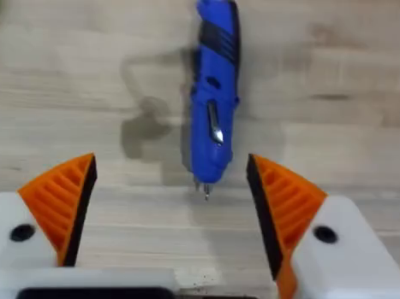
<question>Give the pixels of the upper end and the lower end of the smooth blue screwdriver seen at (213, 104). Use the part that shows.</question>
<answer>(220, 0) and (206, 199)</answer>
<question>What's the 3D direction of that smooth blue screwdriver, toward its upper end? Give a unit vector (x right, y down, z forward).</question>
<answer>[0.07, -0.99, -0.11]</answer>
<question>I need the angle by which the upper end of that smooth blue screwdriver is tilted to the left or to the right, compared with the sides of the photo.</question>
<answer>4° right</answer>
